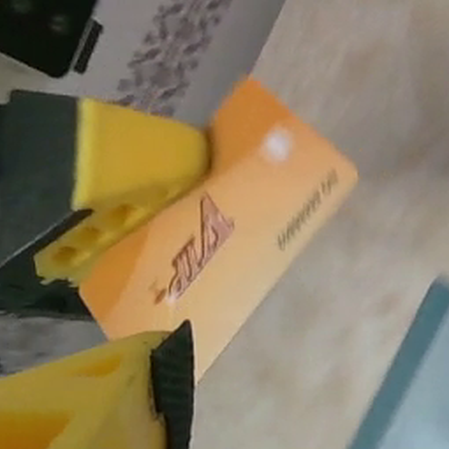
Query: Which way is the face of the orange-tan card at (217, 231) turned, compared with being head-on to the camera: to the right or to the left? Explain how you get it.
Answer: Normal (right, down, forward): [-0.56, -0.19, -0.81]
Result: To the left.
